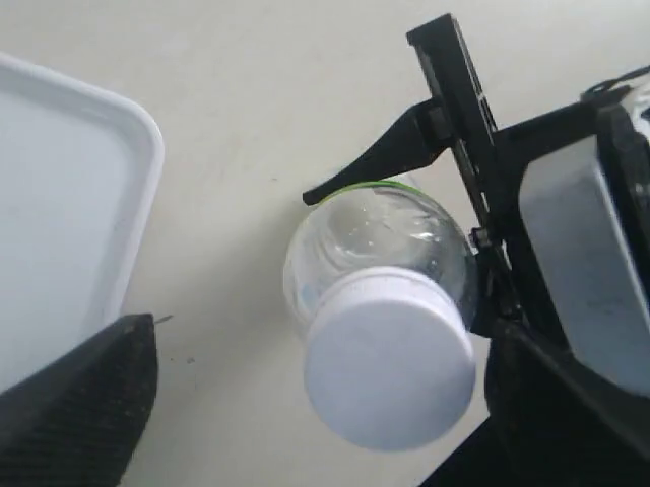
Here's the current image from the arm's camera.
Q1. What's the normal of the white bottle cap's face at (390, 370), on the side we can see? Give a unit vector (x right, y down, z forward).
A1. x=-0.08, y=0.24, z=-0.97

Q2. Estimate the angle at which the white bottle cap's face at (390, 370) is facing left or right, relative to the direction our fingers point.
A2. Left by 5 degrees.

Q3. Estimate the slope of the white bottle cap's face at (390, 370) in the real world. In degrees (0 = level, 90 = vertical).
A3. 20 degrees.

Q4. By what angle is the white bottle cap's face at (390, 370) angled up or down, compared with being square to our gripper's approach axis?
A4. Up by 9 degrees.

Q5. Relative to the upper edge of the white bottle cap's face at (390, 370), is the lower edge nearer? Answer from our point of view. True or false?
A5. False.

